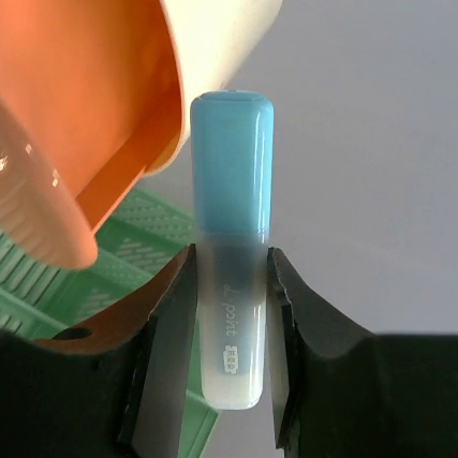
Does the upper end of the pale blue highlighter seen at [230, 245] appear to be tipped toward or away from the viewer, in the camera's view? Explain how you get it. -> Ends: upper [231, 91]; lower [230, 409]
Axis, lower to upper (right, down, forward): [0.00, -0.89, -0.46]
Result: toward the viewer
